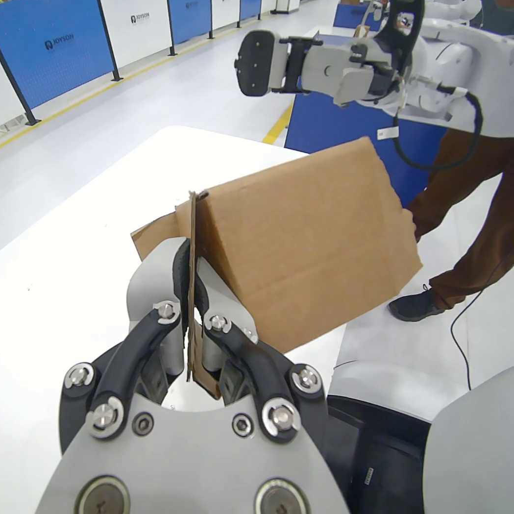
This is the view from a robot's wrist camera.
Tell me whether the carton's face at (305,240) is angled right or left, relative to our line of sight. Right.
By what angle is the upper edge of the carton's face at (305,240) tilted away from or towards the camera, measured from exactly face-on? Towards by 5°.
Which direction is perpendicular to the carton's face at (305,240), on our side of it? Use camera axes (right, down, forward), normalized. (0.46, 0.12, -0.88)
